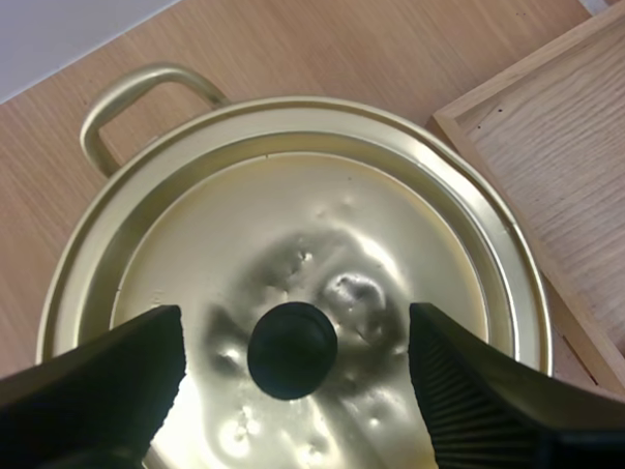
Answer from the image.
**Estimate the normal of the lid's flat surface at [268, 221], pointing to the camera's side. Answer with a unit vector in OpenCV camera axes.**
x=-0.05, y=-0.18, z=-0.98

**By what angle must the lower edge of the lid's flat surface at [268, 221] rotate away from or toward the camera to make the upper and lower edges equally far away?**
turn it away from the camera by 13 degrees

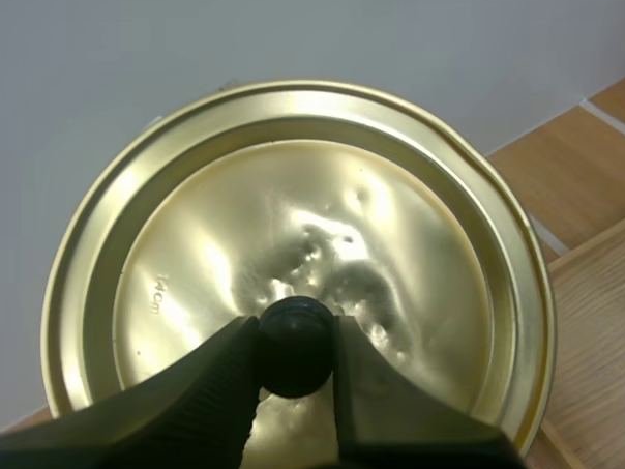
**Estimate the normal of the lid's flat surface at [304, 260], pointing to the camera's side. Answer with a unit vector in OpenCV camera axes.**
x=-0.07, y=-0.08, z=-0.99

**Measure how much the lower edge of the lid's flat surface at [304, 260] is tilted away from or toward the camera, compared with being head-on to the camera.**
toward by 1 degree

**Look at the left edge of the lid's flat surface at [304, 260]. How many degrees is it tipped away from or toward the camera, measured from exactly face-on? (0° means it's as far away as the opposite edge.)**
away by 5 degrees

